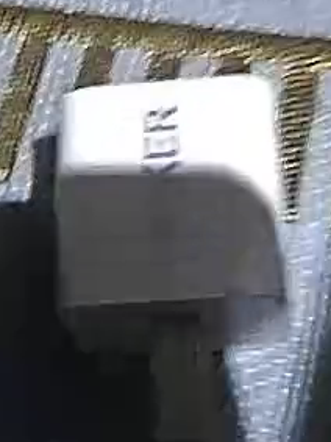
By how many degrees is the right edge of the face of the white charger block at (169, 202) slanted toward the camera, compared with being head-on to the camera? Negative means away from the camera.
6

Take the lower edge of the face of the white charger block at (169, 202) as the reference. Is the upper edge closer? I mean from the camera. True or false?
False

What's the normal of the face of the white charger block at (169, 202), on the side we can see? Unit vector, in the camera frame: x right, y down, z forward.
x=-0.10, y=-0.37, z=-0.92

